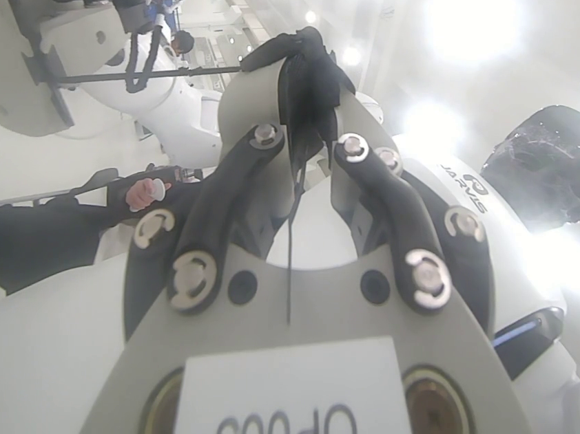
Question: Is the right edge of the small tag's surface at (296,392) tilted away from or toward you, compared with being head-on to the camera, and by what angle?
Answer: 2° toward

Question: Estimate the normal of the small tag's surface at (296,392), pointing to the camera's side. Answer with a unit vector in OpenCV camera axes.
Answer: x=-0.06, y=-0.45, z=-0.89

